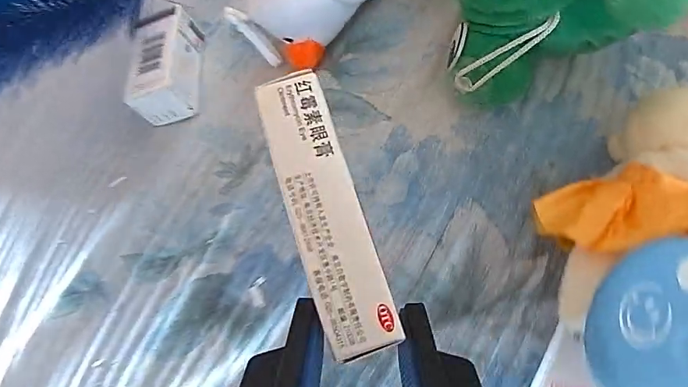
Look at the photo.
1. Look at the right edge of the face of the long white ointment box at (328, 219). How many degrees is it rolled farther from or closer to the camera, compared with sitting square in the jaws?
1 degree closer
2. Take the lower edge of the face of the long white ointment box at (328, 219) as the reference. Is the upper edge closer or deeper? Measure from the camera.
deeper
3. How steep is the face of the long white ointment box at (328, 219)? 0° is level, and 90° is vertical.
10 degrees
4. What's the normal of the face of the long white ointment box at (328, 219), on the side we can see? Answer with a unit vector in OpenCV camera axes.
x=-0.04, y=-0.29, z=-0.96
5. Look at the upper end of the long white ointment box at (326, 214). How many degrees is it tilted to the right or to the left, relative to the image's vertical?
18 degrees left
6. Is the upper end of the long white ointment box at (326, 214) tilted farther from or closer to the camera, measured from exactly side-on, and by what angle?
17 degrees farther
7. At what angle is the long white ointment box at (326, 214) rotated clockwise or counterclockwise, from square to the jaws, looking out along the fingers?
22 degrees CCW
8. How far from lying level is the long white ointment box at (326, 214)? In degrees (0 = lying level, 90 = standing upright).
7 degrees
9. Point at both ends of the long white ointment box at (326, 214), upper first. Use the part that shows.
(281, 74) and (372, 353)
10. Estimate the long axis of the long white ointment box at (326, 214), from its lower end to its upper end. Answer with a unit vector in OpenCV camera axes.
x=-0.31, y=-0.91, z=0.29
